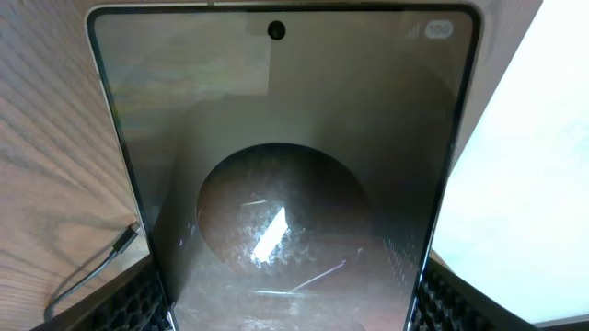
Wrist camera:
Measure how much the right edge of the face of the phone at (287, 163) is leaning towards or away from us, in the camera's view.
towards by 5 degrees
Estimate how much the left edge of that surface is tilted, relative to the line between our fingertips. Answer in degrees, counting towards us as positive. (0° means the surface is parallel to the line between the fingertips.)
-3
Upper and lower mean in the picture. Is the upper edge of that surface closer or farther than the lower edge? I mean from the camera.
closer
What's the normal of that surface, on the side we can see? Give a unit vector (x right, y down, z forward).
(-0.06, 0.39, -0.92)
